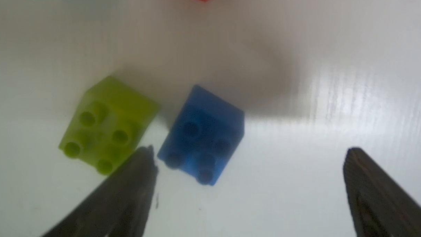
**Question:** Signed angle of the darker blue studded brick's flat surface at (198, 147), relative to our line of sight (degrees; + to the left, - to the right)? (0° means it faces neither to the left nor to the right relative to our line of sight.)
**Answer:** 12

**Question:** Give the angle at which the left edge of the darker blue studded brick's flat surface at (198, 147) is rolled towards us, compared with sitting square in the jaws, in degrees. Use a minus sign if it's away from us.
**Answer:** 0

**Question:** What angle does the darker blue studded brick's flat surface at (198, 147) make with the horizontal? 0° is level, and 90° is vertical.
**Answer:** 13°

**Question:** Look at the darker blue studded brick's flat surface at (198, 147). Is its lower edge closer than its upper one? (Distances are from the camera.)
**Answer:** no

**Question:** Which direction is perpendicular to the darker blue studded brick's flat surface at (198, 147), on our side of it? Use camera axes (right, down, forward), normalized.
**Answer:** [-0.15, 0.31, -0.94]

